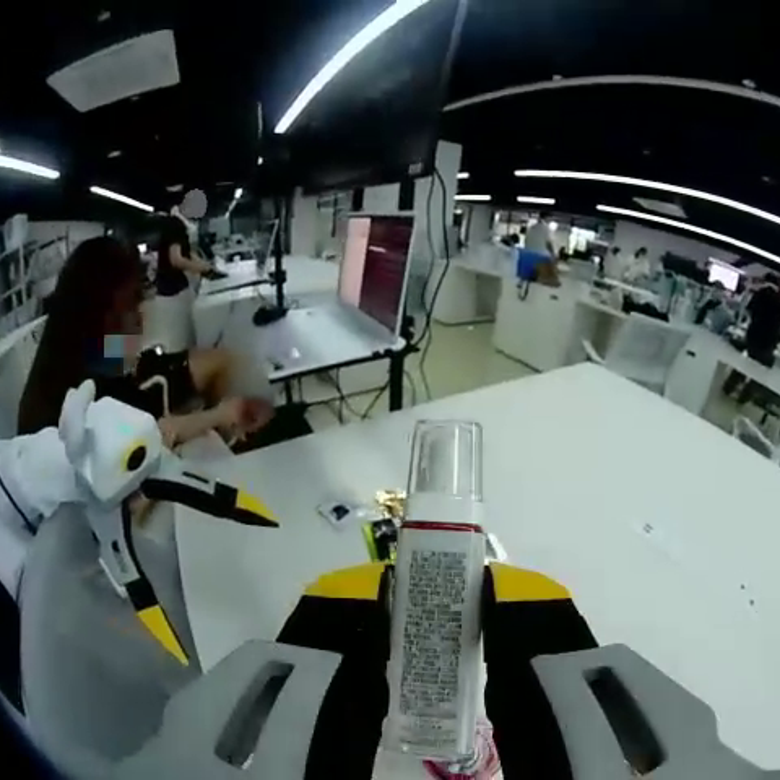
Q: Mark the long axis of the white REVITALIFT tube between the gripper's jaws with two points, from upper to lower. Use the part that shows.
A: (446,421) and (433,760)
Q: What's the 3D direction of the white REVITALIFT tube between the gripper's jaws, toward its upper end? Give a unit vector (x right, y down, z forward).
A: x=0.11, y=-0.84, z=0.53
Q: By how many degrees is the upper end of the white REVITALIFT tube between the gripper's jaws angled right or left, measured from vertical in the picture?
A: right by 2 degrees
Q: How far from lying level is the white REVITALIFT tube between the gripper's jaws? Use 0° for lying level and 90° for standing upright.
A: 31 degrees
